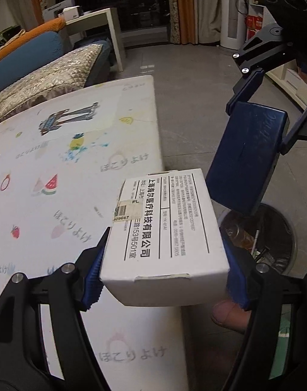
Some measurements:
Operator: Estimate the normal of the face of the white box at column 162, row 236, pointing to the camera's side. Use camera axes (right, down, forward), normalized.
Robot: x=-0.17, y=-0.77, z=-0.62
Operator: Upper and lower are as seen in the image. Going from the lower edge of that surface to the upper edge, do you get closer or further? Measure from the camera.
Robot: further
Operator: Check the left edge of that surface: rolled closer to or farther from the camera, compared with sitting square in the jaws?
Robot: farther from the camera
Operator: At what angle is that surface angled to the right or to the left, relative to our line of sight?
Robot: to the left by 11 deg
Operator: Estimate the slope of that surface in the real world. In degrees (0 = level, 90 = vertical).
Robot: 20 deg
